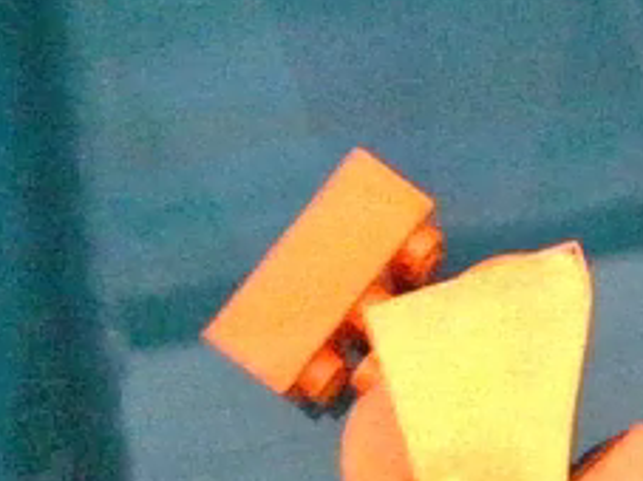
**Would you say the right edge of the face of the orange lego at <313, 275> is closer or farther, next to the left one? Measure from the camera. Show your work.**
Normal (right, down, forward): [-0.14, -0.27, -0.95]
Result: Closer

